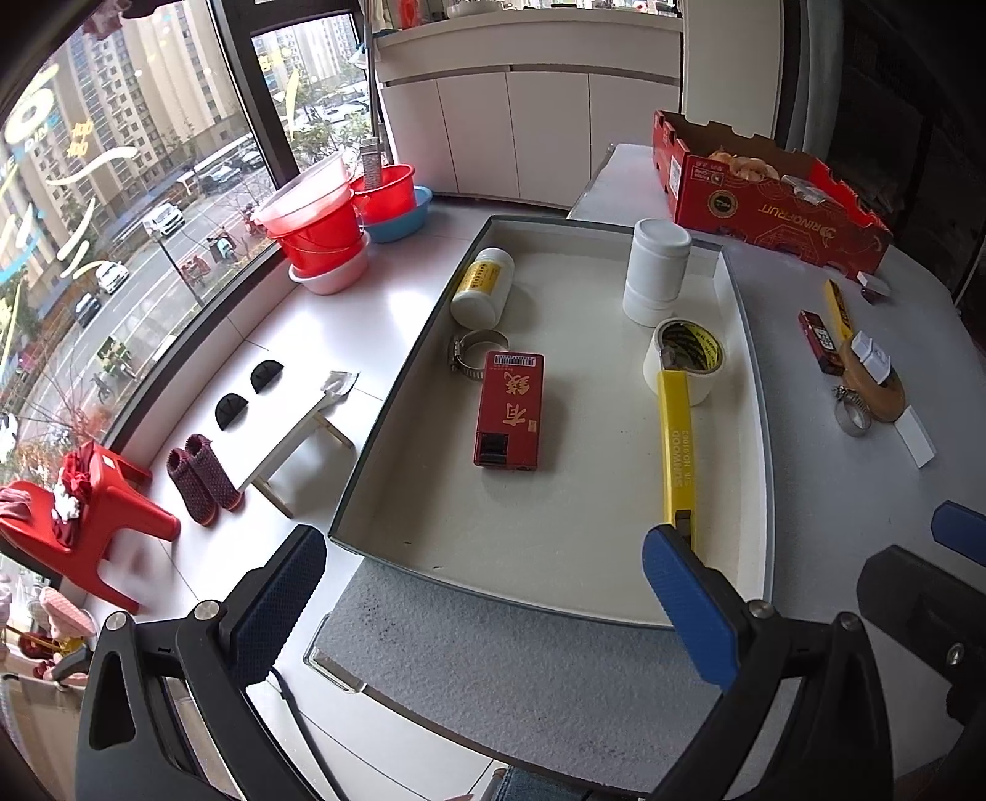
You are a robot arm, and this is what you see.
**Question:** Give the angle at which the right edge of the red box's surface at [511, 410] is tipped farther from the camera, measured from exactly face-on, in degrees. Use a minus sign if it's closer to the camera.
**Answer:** 0

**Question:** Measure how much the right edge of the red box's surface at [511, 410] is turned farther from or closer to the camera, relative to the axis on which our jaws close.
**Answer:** Closer by 5°.

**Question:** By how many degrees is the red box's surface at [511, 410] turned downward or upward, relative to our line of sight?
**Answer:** Up by 23°.

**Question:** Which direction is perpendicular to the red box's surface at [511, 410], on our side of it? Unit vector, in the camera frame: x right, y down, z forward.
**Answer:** (-0.05, -0.41, -0.91)

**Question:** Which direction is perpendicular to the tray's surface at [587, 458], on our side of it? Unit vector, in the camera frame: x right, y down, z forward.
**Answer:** (-0.10, -0.57, -0.82)

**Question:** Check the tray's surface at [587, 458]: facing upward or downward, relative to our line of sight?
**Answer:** Up.

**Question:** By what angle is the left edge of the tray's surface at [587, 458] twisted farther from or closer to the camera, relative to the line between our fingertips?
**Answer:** Farther by 8°.

